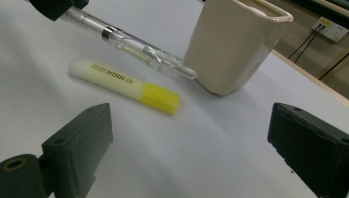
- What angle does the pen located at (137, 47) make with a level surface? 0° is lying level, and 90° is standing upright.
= 6°
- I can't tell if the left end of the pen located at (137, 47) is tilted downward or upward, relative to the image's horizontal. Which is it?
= up
